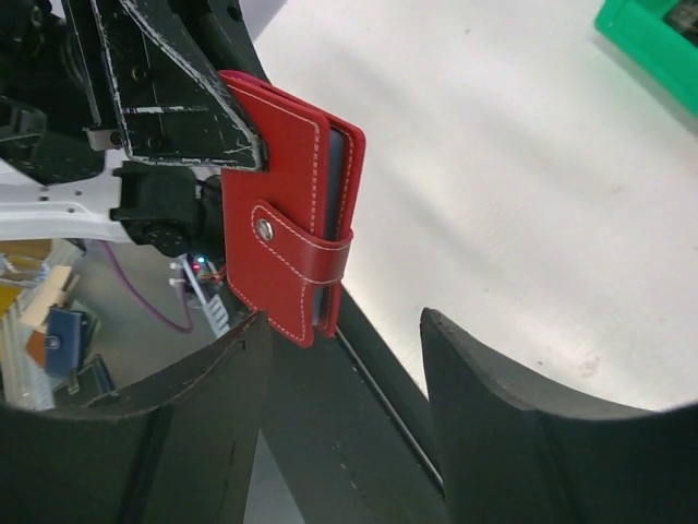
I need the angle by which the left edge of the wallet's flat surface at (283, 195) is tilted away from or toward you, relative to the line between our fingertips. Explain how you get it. Normal (right, down, forward): (-0.69, 0.27, -0.67)
Line between the fingertips: (1.00, 0.00, -0.01)
Result: 43 degrees away from me.
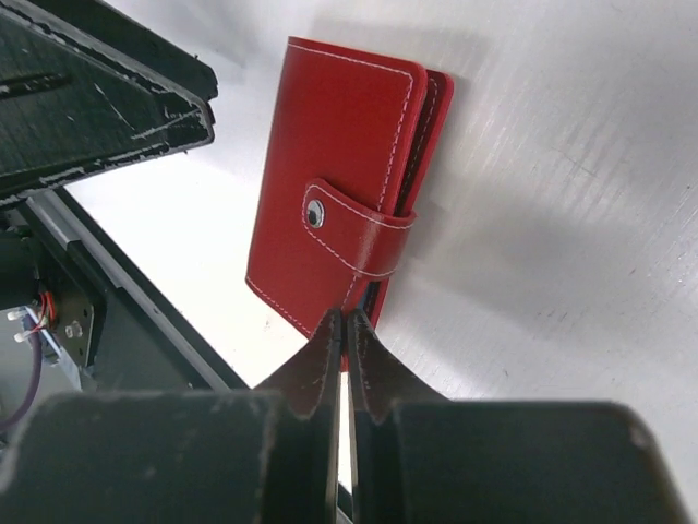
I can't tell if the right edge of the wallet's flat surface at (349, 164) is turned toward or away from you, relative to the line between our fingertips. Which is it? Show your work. Normal (right, down, forward): (-0.72, 0.12, -0.68)
Line between the fingertips: (1.00, 0.00, -0.01)
Result: Toward me.
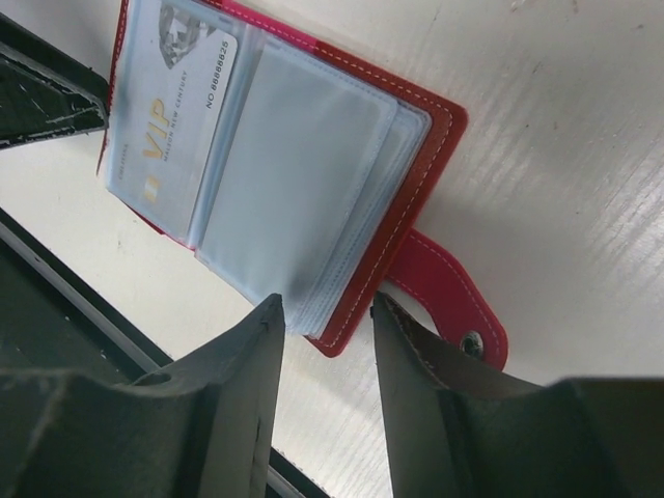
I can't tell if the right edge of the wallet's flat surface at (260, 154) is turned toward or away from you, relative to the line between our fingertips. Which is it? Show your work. Normal (right, down, forward): (-0.47, 0.19, -0.86)
Line between the fingertips: (1.00, 0.00, -0.01)
Result: Toward me.
